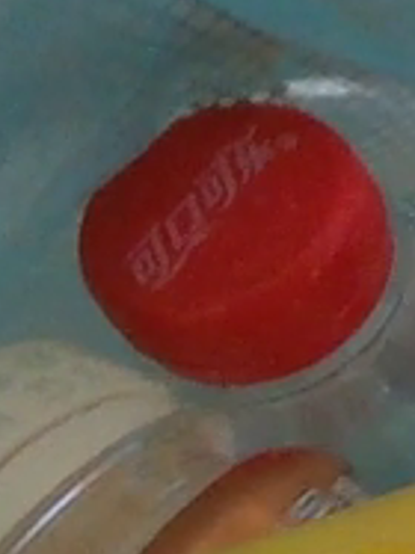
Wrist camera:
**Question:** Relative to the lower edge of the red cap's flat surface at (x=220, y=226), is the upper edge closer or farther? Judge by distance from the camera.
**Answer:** farther

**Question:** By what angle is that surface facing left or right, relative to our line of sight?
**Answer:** 8° left

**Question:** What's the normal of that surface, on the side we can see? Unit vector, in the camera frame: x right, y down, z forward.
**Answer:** (-0.14, -0.29, -0.95)

